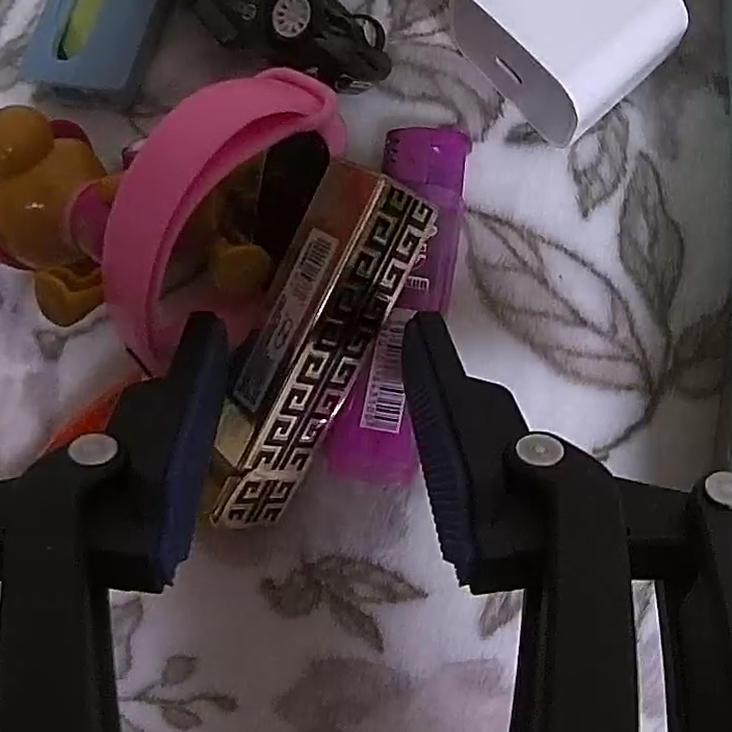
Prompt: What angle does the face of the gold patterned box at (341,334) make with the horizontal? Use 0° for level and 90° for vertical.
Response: 53 degrees

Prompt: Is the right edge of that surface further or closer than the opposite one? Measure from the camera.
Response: further

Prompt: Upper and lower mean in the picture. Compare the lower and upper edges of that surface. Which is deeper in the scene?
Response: the lower edge

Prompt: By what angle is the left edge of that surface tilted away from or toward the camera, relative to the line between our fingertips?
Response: 31 degrees toward the camera

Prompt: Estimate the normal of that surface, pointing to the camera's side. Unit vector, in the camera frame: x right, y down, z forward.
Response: [0.58, 0.43, -0.69]

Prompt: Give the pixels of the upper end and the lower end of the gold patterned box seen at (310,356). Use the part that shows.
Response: (391,177) and (225,532)

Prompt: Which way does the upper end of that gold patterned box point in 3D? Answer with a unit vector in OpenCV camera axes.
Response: [0.41, -0.89, -0.18]

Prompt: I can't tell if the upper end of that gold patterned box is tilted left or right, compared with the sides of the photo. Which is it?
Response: right

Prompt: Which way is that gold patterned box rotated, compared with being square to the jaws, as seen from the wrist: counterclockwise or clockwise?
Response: clockwise

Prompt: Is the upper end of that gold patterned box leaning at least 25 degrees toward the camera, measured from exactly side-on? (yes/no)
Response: no

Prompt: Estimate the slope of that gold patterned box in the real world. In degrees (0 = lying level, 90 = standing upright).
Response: 10 degrees

